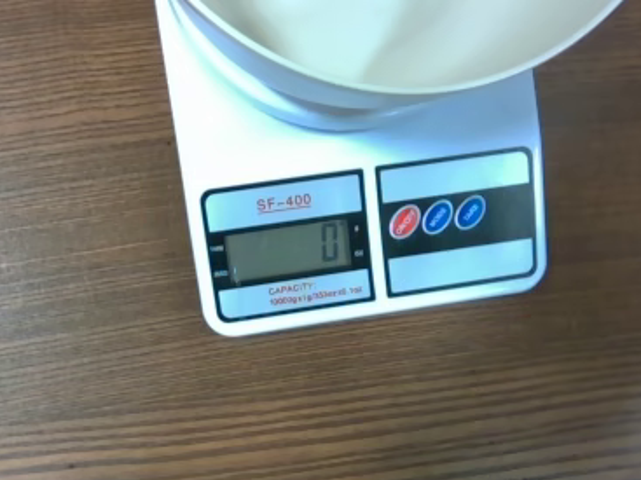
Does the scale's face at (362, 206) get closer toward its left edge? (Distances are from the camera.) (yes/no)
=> yes
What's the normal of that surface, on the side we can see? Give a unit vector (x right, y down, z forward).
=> (0.19, 0.02, -0.98)
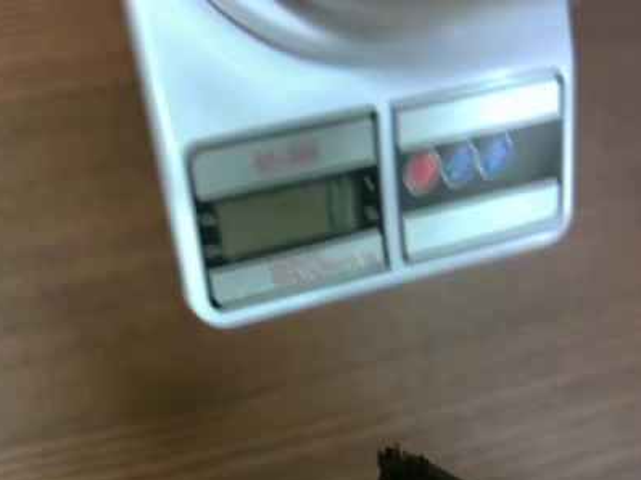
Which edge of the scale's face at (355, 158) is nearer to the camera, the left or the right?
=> left
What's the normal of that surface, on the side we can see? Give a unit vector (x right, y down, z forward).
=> (0.48, 0.11, -0.87)
